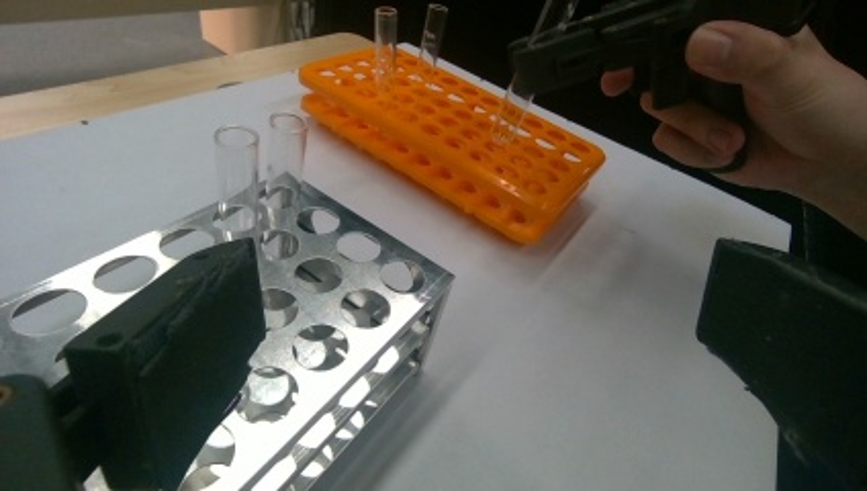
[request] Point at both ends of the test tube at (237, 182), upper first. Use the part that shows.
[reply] (237, 125) and (238, 238)
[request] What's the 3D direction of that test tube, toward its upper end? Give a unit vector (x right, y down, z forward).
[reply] (0.30, -0.66, -0.69)
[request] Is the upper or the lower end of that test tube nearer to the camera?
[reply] the upper end
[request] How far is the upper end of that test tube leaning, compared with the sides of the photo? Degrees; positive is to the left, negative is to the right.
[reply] 1
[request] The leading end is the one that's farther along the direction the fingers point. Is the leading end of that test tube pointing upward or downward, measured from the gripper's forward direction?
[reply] downward
